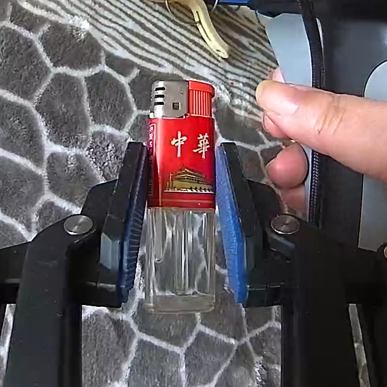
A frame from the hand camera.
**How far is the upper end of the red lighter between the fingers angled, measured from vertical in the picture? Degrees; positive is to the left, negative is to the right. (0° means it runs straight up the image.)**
0

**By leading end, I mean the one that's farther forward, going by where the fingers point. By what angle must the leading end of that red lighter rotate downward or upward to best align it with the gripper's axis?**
Turn it 56° down

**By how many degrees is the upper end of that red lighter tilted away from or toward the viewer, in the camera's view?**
3° toward

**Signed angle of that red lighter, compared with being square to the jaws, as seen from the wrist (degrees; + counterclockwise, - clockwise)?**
0

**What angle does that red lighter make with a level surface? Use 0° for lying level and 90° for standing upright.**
12°

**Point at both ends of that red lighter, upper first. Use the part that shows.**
<181, 80> and <182, 312>

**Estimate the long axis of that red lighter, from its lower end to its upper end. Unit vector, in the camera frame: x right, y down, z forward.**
x=-0.01, y=-1.00, z=-0.03

